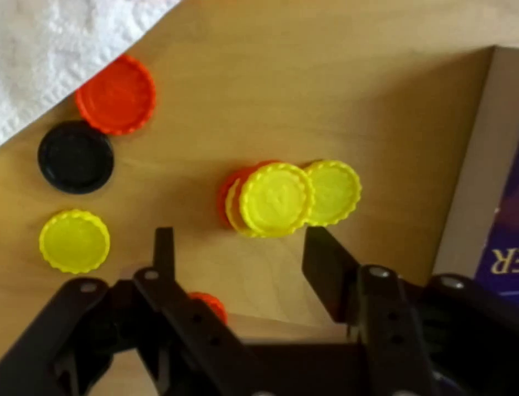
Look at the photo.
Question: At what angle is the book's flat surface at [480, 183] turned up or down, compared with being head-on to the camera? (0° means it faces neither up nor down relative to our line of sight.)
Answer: 1 degree down.

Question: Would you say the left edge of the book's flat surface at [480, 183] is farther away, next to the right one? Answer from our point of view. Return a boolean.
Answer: True

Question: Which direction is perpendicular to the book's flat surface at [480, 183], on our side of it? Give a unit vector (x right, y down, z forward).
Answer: x=-0.99, y=0.02, z=-0.16

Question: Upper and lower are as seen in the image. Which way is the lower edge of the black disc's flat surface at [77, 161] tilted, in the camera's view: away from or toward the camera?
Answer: Away.

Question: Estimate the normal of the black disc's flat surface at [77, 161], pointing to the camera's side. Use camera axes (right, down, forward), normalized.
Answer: x=0.22, y=0.40, z=-0.89

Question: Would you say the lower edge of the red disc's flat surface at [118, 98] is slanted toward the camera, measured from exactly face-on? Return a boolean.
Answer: False

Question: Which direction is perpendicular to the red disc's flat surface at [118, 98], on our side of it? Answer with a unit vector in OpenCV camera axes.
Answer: x=0.25, y=0.39, z=-0.89

